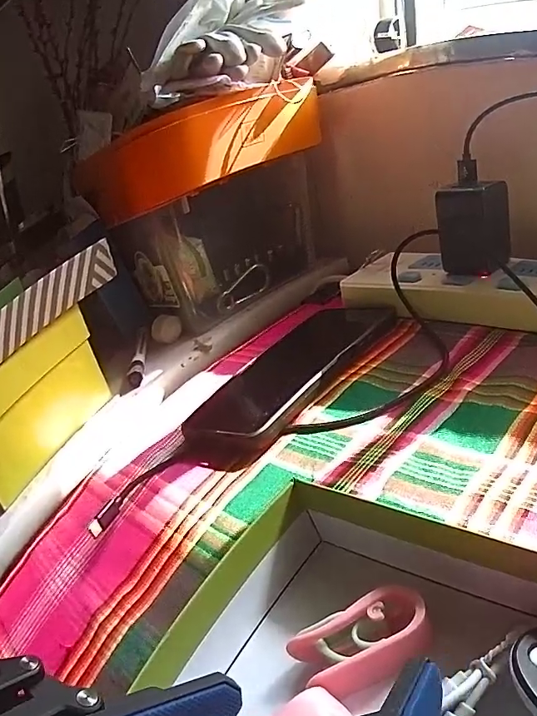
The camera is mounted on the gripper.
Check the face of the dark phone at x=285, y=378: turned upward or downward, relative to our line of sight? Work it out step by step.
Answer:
Normal (right, down, forward): (-0.33, -0.87, -0.36)
Result: up
